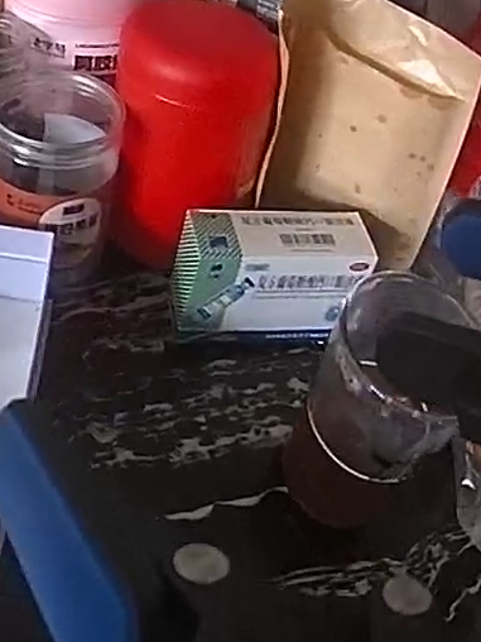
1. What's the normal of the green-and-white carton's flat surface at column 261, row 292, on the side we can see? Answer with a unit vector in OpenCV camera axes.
(0.21, 0.72, -0.66)
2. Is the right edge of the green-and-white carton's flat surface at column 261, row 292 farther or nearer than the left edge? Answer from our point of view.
farther
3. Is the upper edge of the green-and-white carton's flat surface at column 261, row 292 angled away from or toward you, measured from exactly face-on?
toward
